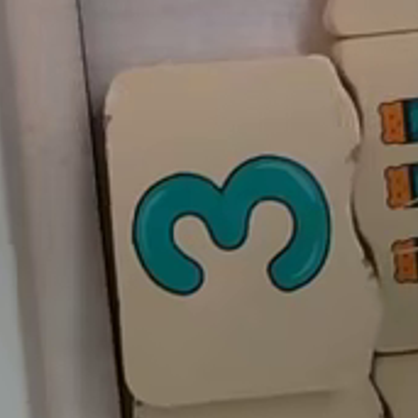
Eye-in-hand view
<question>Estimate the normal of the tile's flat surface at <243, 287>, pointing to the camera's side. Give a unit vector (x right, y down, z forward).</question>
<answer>(0.04, 0.17, -0.98)</answer>
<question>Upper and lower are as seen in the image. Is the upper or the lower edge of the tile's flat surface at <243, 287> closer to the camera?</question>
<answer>The upper edge.</answer>
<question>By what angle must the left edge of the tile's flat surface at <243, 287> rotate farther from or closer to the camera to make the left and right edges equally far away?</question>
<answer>Turn it farther from the camera by 4 deg.</answer>
